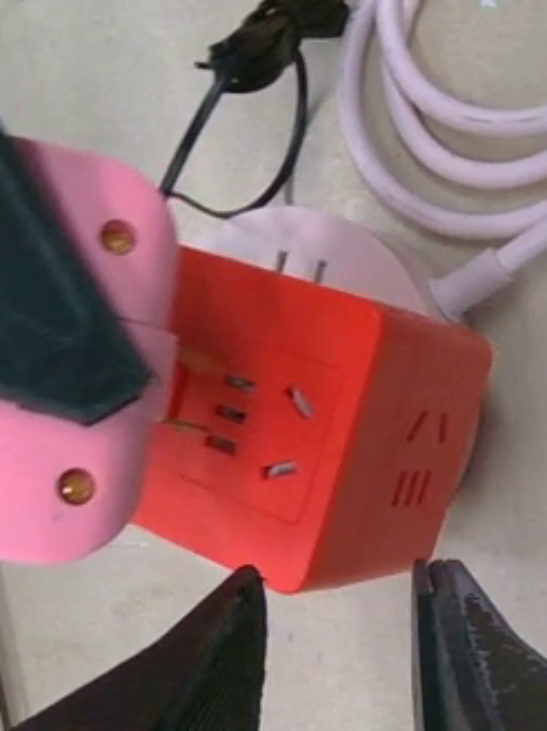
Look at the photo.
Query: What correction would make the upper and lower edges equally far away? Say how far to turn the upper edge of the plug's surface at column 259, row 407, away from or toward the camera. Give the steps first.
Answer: Normal (right, down, forward): [-0.54, -0.08, -0.84]
Result: turn it toward the camera by 3°
